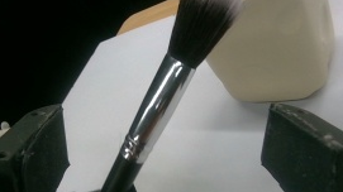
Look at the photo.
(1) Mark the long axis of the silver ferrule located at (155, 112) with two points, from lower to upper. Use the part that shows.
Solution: (129, 161) and (182, 62)
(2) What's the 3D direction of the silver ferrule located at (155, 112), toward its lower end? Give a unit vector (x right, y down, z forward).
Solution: (-0.47, 0.87, 0.14)
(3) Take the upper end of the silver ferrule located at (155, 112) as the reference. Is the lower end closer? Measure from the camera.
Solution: nope
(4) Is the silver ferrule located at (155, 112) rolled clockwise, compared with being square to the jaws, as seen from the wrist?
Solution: yep
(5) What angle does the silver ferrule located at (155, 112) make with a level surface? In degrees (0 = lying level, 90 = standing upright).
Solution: 22°
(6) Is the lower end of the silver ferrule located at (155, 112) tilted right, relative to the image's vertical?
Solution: nope
